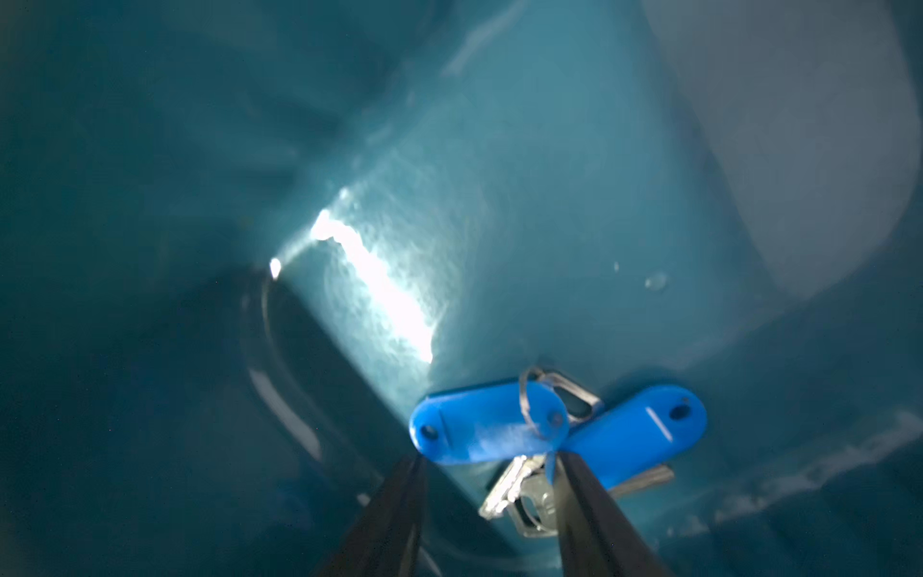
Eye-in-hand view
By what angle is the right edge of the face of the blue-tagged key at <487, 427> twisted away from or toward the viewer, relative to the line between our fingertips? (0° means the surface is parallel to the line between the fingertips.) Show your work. Normal (right, down, forward): (-0.12, 0.13, -0.98)
Line between the fingertips: (1.00, 0.01, -0.05)
Result: 4 degrees toward.
